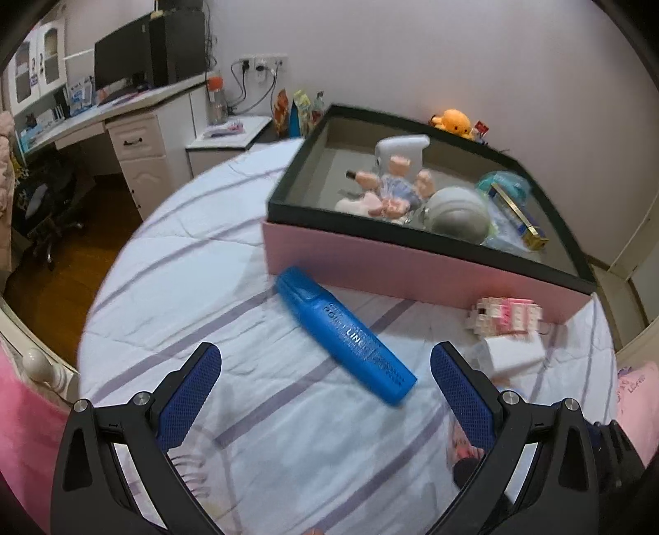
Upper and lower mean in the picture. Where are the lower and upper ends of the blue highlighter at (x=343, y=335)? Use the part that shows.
(x=405, y=396) and (x=283, y=271)
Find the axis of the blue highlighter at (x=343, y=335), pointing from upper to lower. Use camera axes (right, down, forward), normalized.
[0.67, 0.64, -0.37]
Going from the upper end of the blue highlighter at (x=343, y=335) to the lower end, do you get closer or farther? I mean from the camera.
closer
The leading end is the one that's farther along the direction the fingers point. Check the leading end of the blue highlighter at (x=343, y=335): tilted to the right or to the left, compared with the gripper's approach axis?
left
